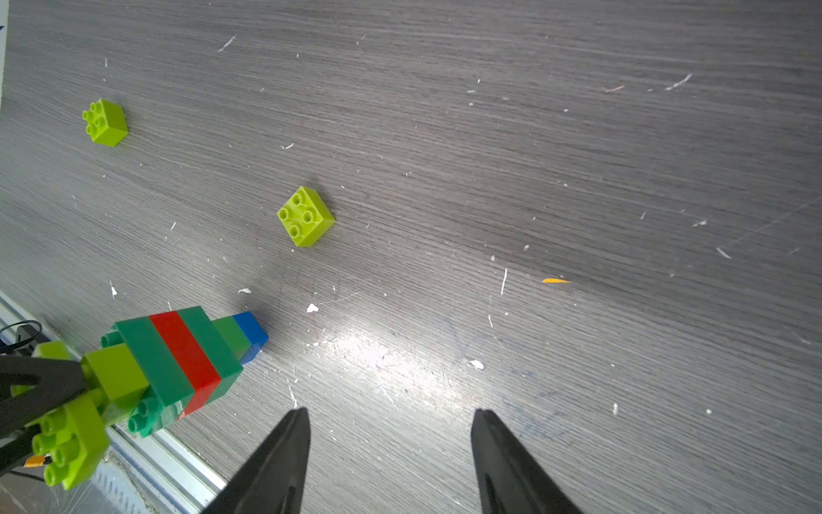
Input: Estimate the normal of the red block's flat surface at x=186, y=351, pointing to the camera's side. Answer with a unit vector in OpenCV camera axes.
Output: x=0.67, y=-0.69, z=-0.28
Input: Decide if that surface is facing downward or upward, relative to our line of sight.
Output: Upward.
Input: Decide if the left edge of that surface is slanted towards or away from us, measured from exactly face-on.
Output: Towards us.
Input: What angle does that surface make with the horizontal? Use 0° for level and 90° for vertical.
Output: 88°.
